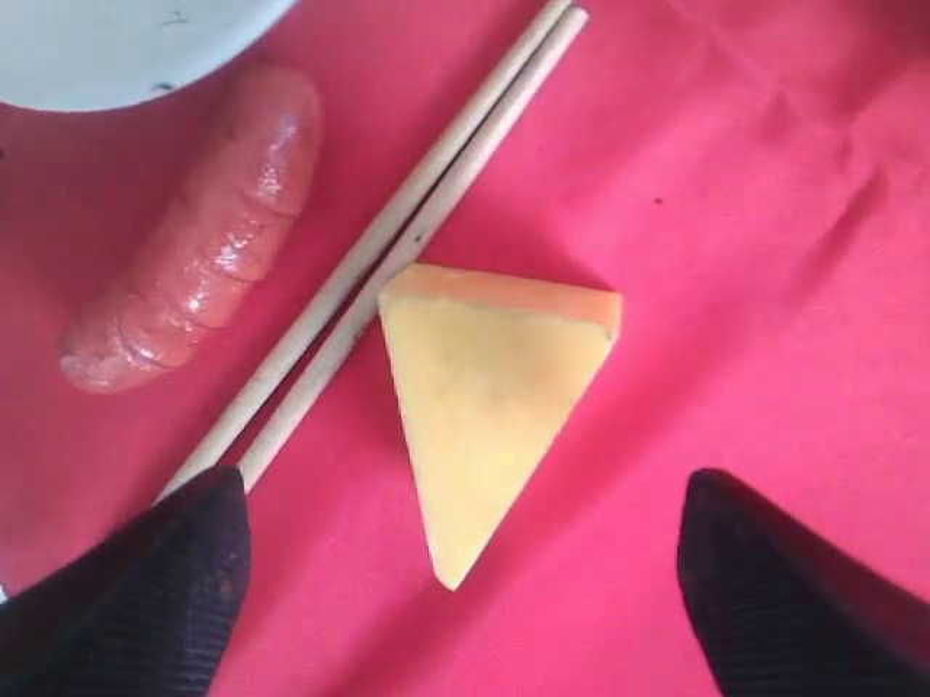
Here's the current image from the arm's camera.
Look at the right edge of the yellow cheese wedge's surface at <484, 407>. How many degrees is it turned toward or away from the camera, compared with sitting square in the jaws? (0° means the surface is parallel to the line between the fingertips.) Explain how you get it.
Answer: Normal (right, down, forward): x=-0.10, y=0.23, z=-0.97
Line between the fingertips: x=1.00, y=0.02, z=0.02
Result: 7° toward the camera
